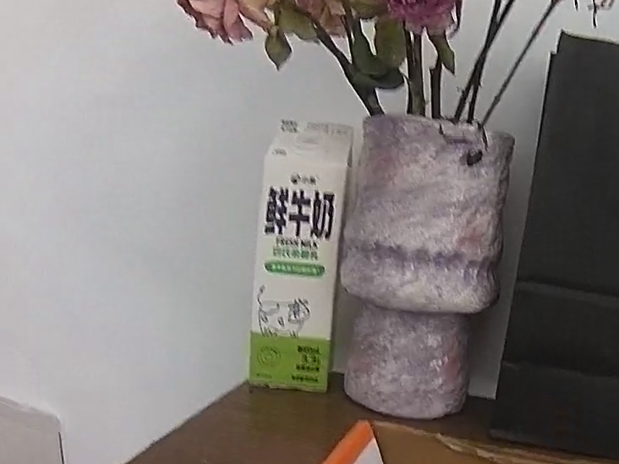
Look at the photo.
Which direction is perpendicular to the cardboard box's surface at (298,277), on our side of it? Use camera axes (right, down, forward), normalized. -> [-0.13, 0.07, -0.99]
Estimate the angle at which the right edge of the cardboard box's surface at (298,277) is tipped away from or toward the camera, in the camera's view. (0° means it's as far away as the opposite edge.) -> 9° toward
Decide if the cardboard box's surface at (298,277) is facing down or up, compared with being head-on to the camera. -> down
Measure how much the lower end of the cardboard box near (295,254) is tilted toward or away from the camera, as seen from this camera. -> 7° away
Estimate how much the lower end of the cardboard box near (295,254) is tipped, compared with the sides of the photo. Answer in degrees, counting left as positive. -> 5
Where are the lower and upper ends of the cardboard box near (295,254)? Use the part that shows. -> (286,388) and (311,121)
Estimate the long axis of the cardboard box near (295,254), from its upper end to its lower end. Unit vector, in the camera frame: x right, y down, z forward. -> [-0.09, 0.99, 0.08]
